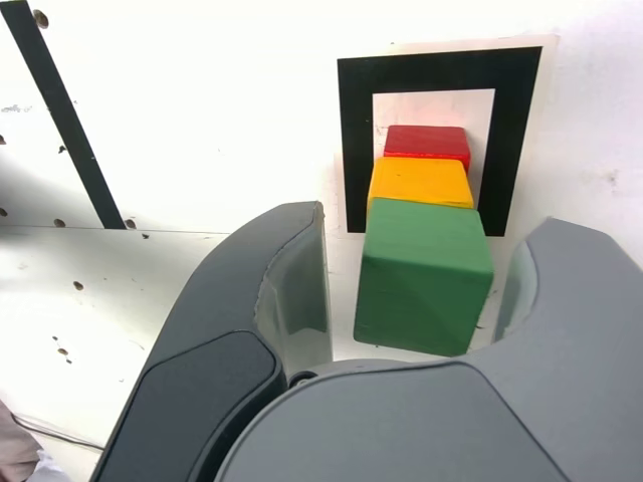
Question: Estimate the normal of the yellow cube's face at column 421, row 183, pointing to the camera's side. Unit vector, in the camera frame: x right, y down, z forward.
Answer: x=-0.05, y=-0.83, z=-0.56

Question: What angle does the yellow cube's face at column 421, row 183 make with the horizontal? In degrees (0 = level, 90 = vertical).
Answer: 90°

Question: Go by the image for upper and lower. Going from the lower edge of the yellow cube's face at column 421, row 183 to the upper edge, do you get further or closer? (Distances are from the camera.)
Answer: further

